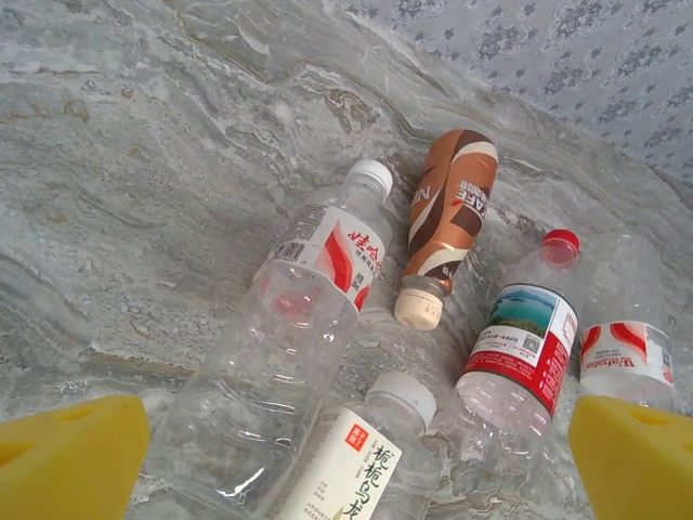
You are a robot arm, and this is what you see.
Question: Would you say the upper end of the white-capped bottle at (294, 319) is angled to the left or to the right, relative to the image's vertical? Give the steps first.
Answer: Ends: upper (376, 160); lower (200, 502)
Result: Right.

